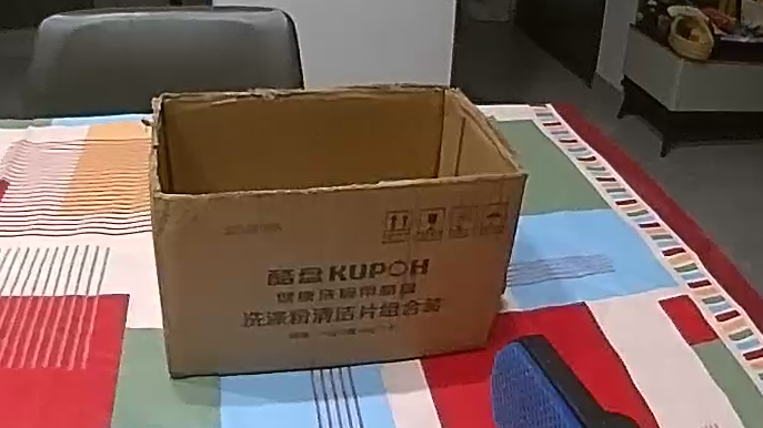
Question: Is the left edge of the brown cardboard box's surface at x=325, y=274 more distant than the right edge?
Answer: No.

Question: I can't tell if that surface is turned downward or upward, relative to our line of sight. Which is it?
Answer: Down.

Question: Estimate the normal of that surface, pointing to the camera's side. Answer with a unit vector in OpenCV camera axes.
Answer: (0.24, 0.56, -0.79)

